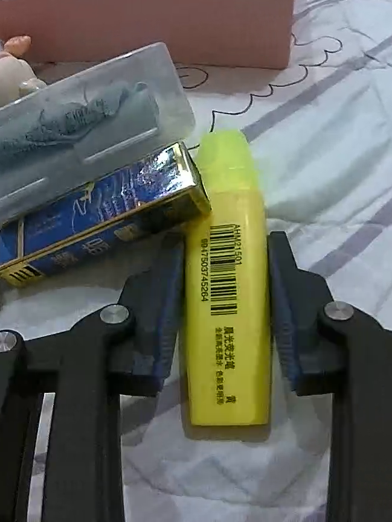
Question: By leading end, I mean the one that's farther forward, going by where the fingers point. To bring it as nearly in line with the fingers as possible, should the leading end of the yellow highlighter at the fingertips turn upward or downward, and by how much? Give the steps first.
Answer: Ends: upper <231, 130>; lower <225, 426>
Axis, lower to upper (right, down, forward): (0.06, -0.94, 0.32)
Fingers: (0.06, -0.53, 0.85)
Result: Turn it downward by 39°

